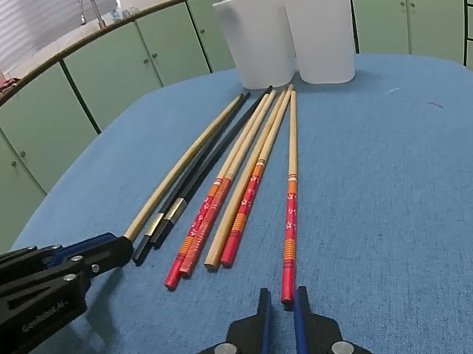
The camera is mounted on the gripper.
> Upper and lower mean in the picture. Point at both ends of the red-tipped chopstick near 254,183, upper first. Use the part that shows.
286,100 and 224,267
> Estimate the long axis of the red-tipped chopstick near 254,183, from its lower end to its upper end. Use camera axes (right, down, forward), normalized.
x=0.29, y=-0.66, z=0.70
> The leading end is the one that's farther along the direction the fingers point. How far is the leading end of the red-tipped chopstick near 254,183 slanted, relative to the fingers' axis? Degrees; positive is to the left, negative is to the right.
-13
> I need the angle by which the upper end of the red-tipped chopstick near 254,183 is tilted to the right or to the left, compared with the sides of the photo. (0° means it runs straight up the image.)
20° to the right.
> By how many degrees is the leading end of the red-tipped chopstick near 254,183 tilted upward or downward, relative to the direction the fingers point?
36° upward.
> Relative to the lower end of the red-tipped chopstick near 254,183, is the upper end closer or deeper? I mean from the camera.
Deeper.
